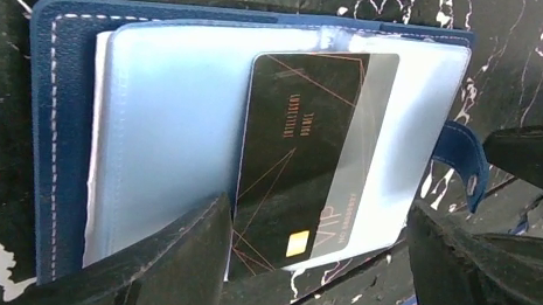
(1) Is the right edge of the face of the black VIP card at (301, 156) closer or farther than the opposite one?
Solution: farther
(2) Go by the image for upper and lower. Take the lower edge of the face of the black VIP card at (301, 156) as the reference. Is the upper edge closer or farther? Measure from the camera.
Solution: closer
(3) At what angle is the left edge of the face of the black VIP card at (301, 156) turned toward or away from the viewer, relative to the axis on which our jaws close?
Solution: 33 degrees toward
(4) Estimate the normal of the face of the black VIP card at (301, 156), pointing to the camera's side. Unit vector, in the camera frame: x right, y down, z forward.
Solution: [0.46, 0.51, -0.73]
